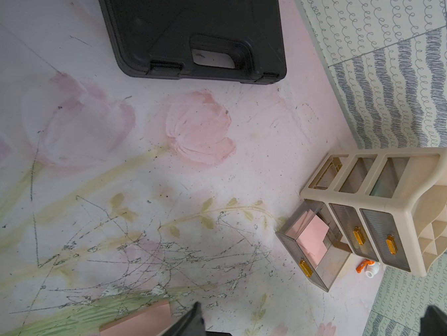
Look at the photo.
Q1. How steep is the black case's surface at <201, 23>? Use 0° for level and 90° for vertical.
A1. 1 degree

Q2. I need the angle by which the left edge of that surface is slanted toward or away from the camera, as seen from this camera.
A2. 27 degrees toward

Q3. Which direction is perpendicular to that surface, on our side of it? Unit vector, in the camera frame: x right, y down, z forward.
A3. x=0.45, y=0.03, z=-0.89

